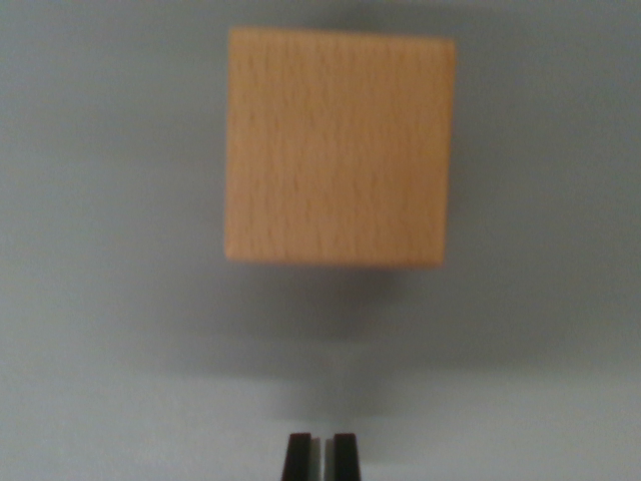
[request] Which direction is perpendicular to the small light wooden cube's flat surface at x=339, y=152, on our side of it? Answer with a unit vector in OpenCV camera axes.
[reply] x=0.03, y=0.06, z=-1.00
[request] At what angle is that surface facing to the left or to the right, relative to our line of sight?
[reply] to the right by 3 degrees
